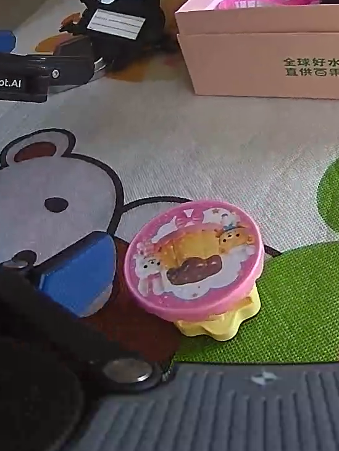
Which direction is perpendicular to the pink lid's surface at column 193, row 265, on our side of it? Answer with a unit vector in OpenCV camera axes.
[-0.32, -0.64, -0.70]

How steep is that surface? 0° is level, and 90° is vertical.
0°.

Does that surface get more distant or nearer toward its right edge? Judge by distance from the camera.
Nearer.

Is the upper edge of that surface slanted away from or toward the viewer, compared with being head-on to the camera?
Away.

